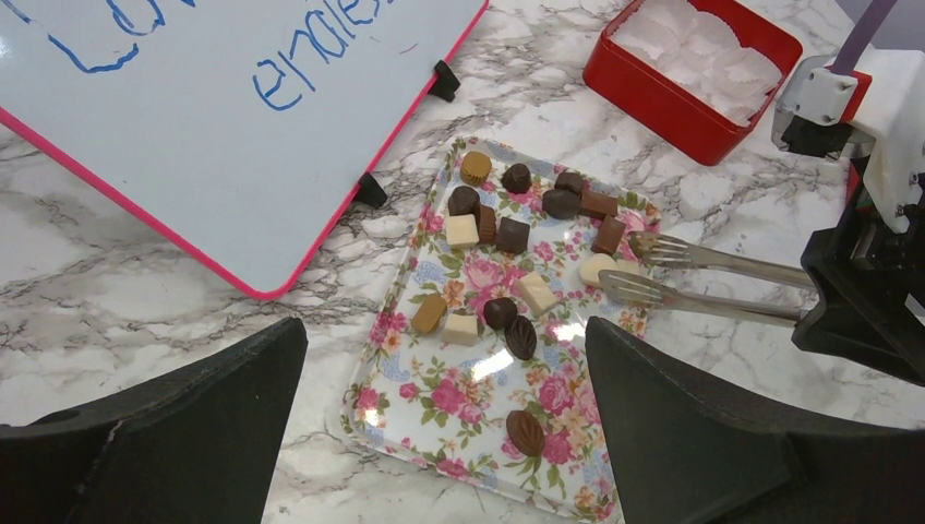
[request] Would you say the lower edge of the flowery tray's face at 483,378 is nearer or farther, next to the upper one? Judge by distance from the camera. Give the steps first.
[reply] Normal (right, down, forward): x=0.14, y=-0.41, z=-0.90
Result: nearer
